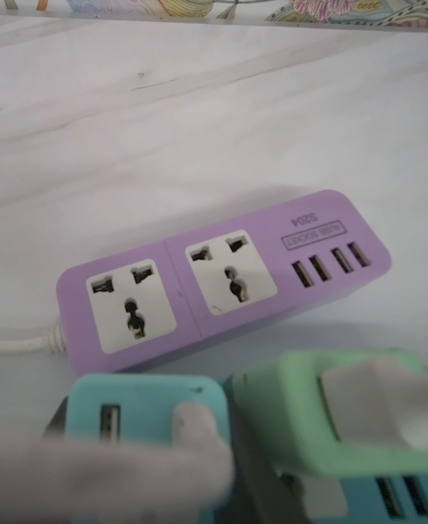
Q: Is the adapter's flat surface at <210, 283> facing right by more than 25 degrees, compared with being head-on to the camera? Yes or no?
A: no
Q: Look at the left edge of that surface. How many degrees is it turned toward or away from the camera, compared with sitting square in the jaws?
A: 1 degree toward
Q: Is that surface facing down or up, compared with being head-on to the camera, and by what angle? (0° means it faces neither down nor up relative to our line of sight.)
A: 21 degrees up
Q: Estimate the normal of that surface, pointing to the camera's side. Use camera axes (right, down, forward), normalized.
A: (0.25, -0.41, -0.88)
